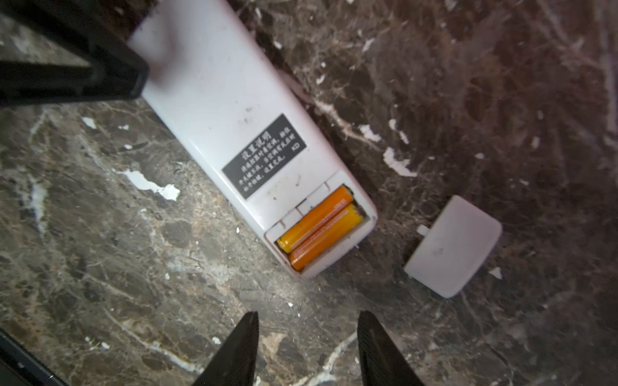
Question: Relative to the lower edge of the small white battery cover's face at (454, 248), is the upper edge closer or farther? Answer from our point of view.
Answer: Closer.

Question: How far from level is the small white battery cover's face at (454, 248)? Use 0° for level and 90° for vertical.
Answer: 4°.

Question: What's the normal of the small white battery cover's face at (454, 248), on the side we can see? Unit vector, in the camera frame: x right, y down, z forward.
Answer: [-0.04, 0.10, -0.99]

